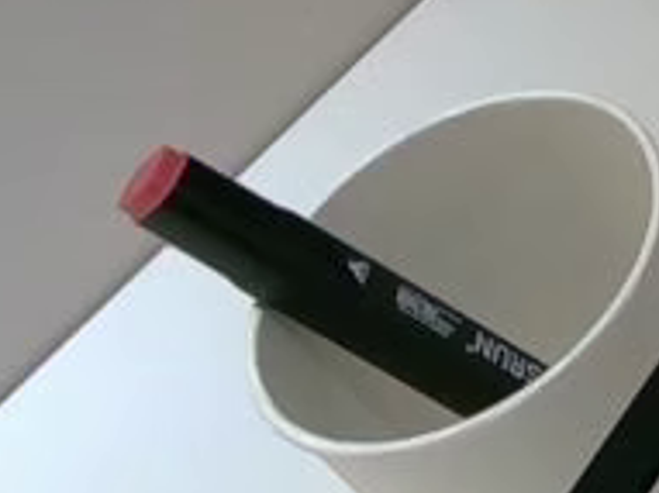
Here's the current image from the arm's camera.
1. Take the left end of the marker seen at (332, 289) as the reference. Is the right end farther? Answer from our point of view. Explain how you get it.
Ends: right (523, 405); left (137, 169)
Axis, left to right (right, down, forward): [0.80, 0.53, 0.27]
Result: yes
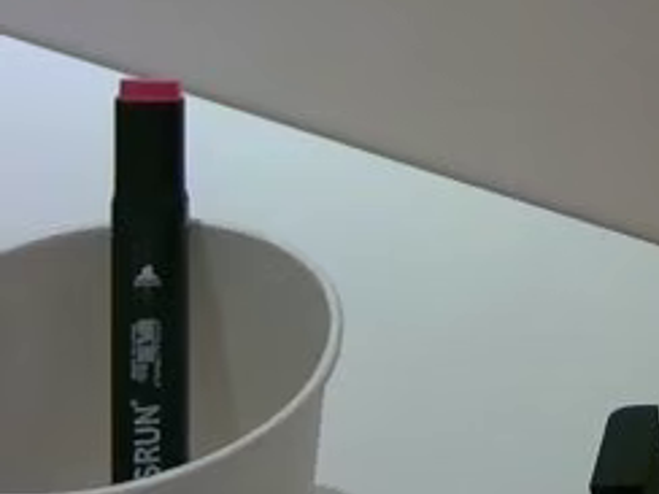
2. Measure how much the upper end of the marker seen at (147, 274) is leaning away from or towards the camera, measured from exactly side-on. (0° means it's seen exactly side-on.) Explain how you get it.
Ends: upper (149, 80); lower (146, 476)
Axis, lower to upper (right, down, forward): [-0.01, -0.99, -0.14]
Result: 9° towards the camera
